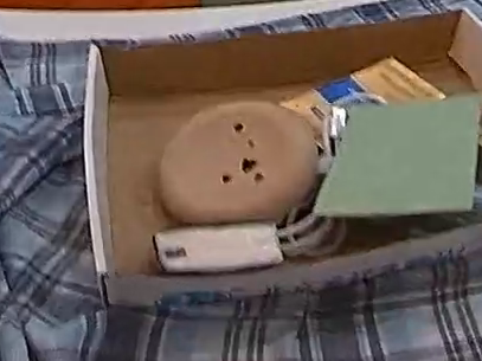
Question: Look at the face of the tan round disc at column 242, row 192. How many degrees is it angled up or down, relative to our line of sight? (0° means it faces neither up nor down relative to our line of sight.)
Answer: 27 degrees up

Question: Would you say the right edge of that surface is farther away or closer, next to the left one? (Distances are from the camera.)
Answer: Closer

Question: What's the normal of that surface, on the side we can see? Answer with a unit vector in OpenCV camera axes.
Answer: (-0.28, -0.45, -0.85)

